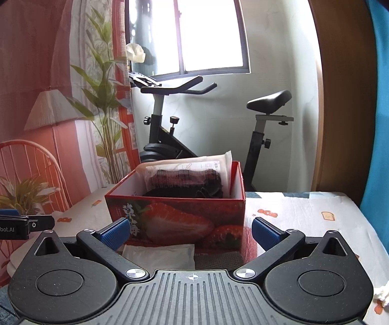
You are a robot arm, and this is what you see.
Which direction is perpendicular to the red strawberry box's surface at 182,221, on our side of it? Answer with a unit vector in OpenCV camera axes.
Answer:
[-0.17, 0.32, -0.93]
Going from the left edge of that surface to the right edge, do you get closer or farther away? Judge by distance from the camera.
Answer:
closer
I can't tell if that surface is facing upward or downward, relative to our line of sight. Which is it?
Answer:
downward
